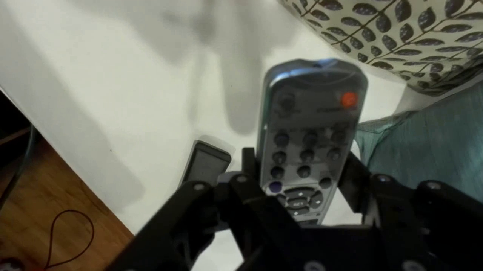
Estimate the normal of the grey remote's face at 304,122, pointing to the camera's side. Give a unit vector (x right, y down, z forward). [0.07, 0.54, -0.84]
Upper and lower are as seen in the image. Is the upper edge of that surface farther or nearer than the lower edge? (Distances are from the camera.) nearer
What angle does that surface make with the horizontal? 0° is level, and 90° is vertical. 15 degrees
